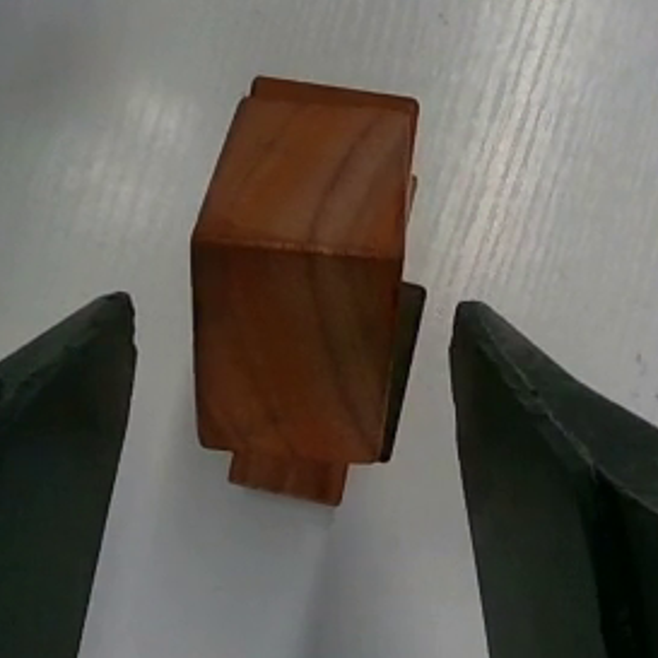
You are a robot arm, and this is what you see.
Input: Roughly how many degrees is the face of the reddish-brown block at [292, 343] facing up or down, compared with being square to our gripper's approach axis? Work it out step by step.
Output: Normal (right, down, forward): (-0.09, 0.62, -0.78)
Fingers: (0.00, -0.84, 0.54)
Result: up by 19 deg
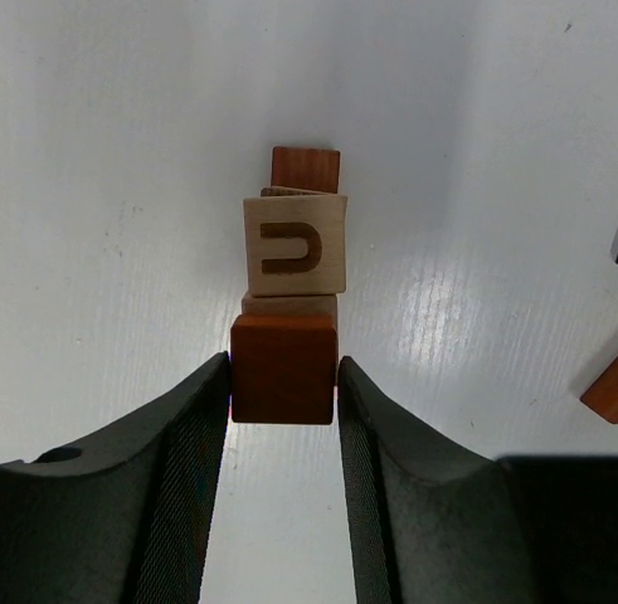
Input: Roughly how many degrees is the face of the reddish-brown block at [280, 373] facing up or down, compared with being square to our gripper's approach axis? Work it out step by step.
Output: Normal (right, down, forward): (-0.02, 0.18, -0.98)
Fingers: (0.00, -0.77, 0.64)
Result: up by 40 deg
